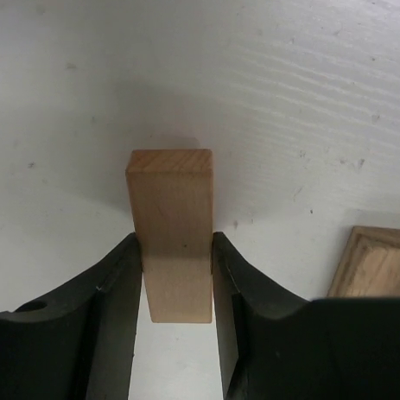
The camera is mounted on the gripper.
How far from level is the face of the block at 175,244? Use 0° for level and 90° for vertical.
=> 5 degrees
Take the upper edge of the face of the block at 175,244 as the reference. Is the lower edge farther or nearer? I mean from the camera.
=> farther
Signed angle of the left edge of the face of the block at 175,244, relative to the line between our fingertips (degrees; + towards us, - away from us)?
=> -2
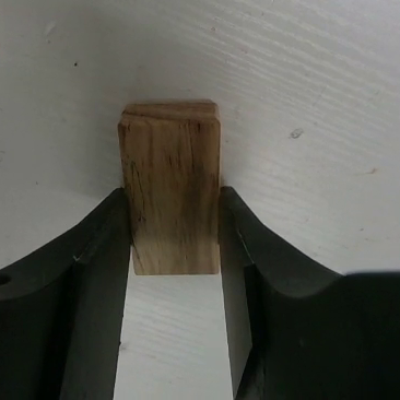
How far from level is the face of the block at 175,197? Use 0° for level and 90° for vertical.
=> 1 degree
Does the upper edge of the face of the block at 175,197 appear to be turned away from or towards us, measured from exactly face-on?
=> towards
